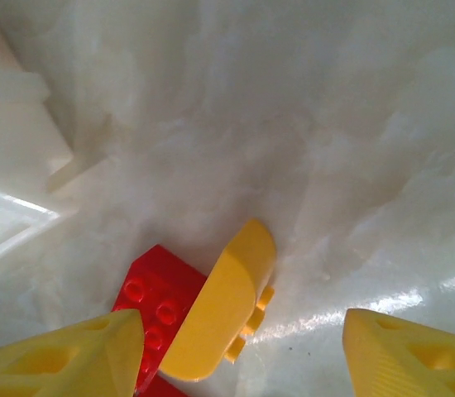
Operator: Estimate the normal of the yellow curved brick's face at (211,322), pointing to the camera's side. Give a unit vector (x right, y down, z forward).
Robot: [-0.31, 0.28, -0.91]
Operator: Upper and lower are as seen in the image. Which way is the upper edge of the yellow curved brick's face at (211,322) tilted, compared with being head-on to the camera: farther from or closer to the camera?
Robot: closer
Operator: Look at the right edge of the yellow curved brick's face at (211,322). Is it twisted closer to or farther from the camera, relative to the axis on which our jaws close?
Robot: closer
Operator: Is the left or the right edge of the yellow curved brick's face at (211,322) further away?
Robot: left
